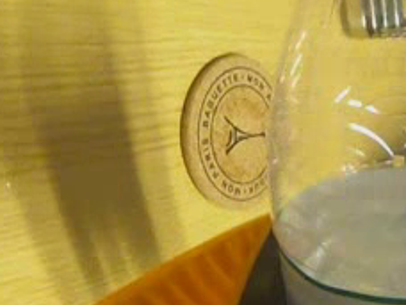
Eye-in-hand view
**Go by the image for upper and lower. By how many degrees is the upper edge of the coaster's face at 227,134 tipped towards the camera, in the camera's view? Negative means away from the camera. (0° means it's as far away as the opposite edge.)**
-2

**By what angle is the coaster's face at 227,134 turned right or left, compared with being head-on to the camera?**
49° right.

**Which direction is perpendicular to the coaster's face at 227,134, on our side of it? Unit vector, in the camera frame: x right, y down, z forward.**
[0.72, 0.00, -0.69]

